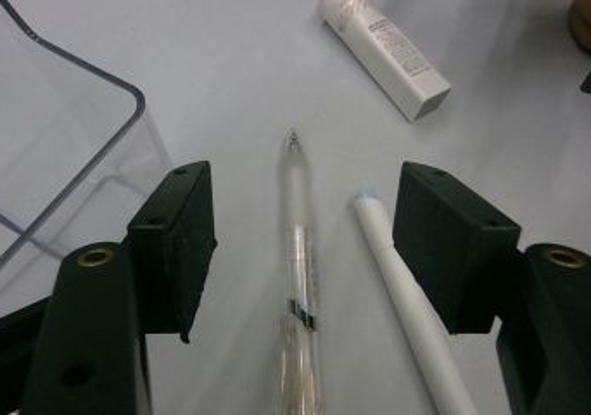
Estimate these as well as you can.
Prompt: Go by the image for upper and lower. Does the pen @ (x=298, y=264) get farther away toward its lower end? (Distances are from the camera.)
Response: no

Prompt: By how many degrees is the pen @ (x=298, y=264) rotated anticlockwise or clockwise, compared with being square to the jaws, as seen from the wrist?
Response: anticlockwise by 1°

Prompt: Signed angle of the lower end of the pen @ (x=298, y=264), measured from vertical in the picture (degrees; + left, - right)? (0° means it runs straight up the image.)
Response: -2

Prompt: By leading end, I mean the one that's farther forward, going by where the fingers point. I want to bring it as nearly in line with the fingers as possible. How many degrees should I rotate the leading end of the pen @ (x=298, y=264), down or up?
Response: turn it down by 47°

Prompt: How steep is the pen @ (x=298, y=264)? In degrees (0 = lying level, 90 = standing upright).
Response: 0°

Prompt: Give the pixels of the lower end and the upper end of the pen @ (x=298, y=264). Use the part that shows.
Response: (x=303, y=414) and (x=293, y=130)

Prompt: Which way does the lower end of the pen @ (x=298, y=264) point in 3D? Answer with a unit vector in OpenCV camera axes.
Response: (0.03, 0.91, -0.41)

